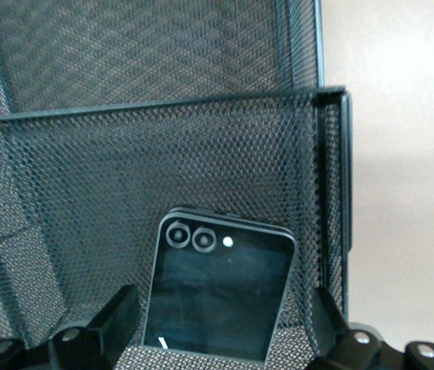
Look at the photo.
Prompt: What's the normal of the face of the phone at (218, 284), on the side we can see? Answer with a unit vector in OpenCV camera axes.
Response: [-0.08, 0.20, -0.98]

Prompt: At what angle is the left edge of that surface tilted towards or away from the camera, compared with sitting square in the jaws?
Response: 0 deg

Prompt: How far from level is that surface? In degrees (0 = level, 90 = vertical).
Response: 4 deg

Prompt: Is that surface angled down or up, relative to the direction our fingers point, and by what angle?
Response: 5 deg down

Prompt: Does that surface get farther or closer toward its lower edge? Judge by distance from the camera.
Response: farther

